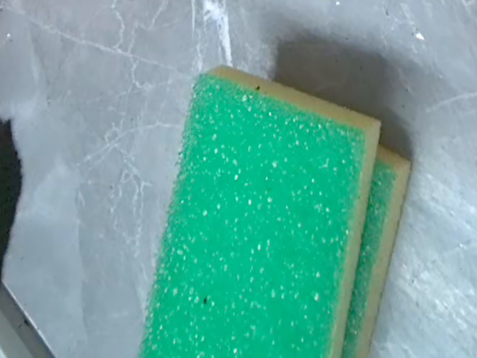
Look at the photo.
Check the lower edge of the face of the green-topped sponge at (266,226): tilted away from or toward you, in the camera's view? away from me
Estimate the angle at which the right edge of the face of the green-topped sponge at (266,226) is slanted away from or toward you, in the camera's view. 28° toward me
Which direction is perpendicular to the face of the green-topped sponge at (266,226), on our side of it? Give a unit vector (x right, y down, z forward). x=-0.48, y=0.22, z=-0.85
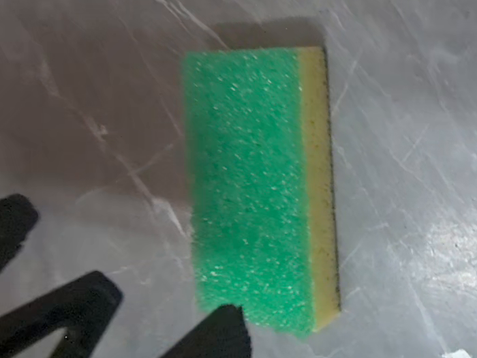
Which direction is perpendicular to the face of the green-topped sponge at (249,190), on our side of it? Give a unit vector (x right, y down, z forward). x=-0.76, y=0.23, z=-0.61
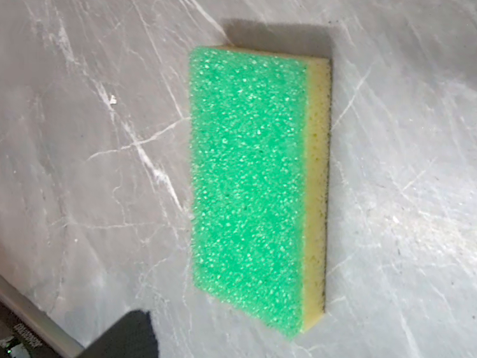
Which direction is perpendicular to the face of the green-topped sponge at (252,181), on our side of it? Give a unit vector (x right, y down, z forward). x=-0.73, y=0.25, z=-0.63
